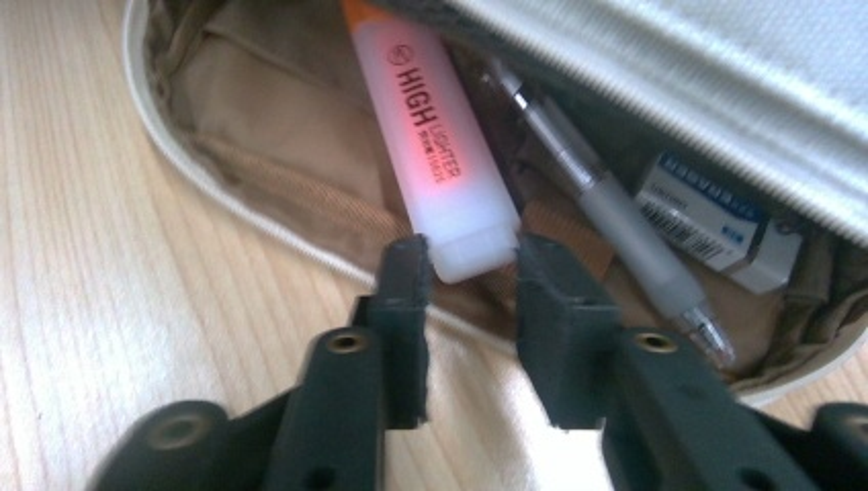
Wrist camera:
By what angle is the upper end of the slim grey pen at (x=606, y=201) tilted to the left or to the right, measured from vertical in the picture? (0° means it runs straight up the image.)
to the left by 37 degrees
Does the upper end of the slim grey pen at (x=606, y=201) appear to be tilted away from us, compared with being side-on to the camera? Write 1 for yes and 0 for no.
1
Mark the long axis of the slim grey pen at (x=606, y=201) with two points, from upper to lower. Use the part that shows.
(x=496, y=57) and (x=729, y=364)
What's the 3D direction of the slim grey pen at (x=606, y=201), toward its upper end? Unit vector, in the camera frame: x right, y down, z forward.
[-0.49, -0.82, 0.29]
